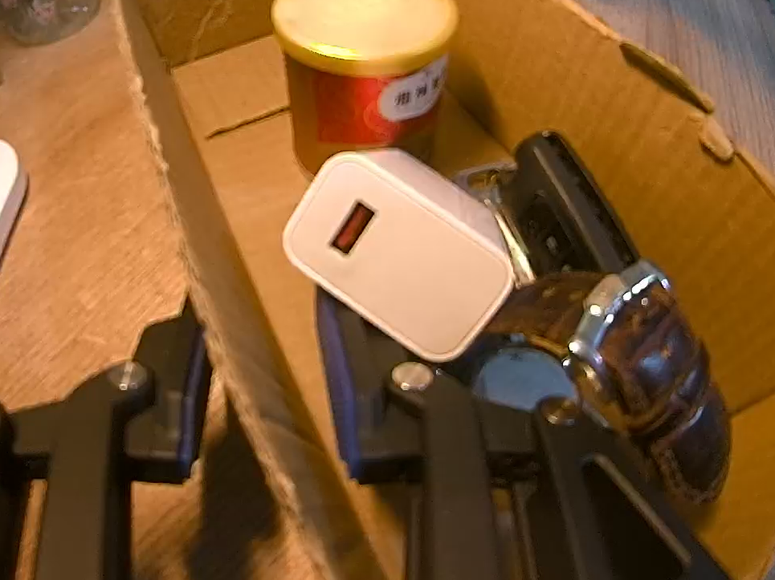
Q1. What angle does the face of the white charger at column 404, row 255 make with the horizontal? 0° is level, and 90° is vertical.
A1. 49°

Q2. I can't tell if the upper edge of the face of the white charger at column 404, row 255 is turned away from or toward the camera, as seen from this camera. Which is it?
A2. Toward

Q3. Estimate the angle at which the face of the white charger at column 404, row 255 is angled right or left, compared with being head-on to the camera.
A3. Left by 10°

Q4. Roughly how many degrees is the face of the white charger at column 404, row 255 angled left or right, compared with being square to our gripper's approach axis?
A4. Left by 27°

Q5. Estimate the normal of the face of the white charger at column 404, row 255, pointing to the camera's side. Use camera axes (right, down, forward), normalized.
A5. (-0.20, 0.32, -0.93)

